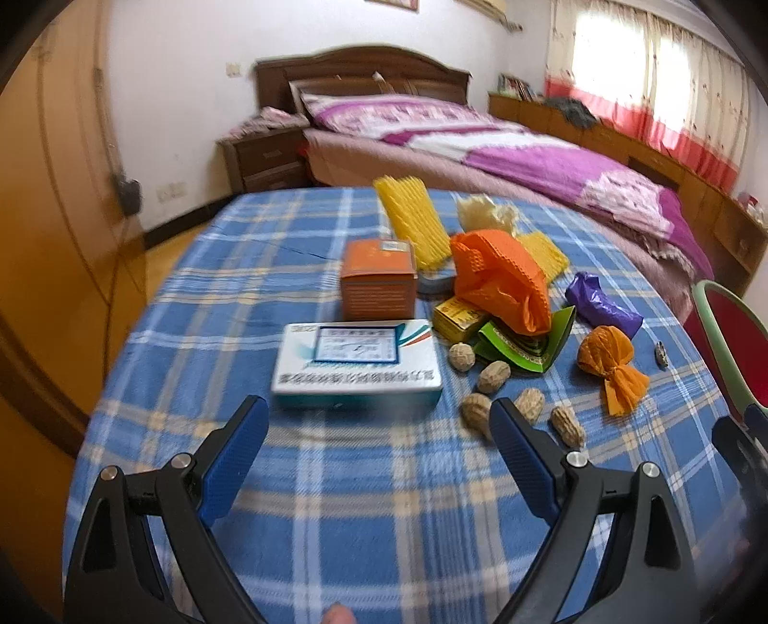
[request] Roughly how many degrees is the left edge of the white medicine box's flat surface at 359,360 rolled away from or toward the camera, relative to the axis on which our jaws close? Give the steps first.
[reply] Normal (right, down, forward): [0.02, -0.71, -0.71]
Line between the fingertips: [1.00, 0.01, 0.02]
Result: 0 deg
